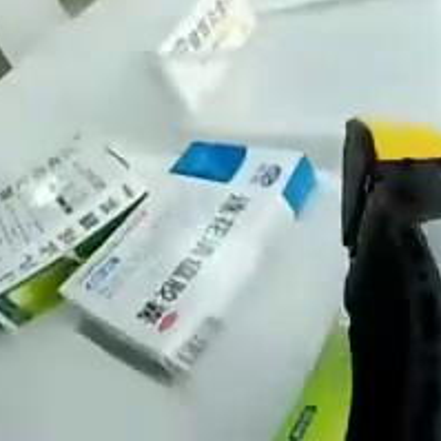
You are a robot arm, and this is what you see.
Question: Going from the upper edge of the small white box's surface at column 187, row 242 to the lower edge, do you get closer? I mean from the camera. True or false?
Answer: true

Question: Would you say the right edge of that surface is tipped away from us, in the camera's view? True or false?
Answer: false

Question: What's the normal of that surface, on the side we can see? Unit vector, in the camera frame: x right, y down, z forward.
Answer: (-0.35, -0.57, -0.74)

